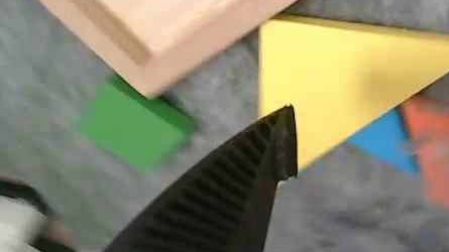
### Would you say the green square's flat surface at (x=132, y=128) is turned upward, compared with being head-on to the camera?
No

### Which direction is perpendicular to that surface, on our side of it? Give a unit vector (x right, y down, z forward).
[-0.30, 0.65, -0.70]

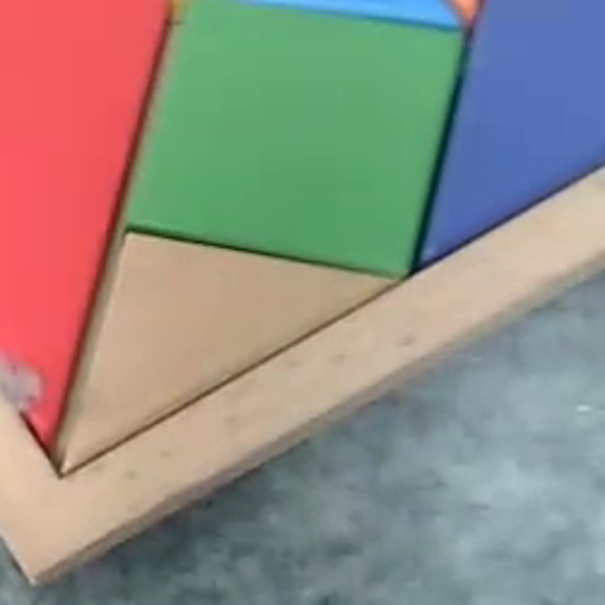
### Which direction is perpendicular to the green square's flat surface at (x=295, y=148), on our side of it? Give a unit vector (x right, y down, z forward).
[0.17, -0.42, -0.89]

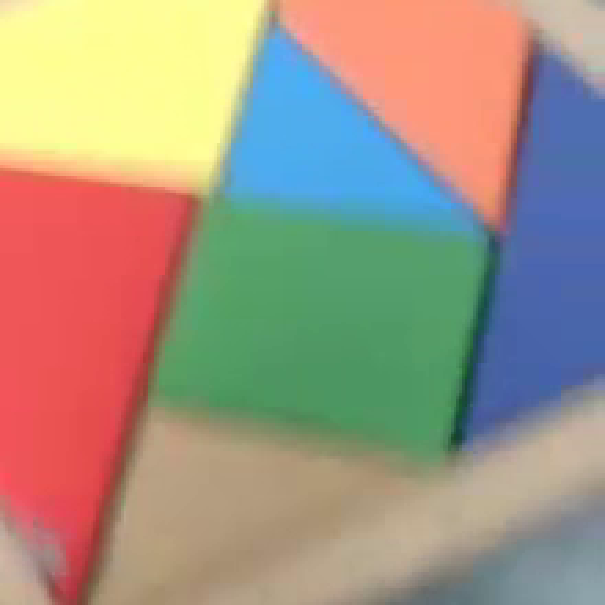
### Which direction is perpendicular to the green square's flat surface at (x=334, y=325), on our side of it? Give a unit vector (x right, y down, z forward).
[0.13, -0.52, -0.84]

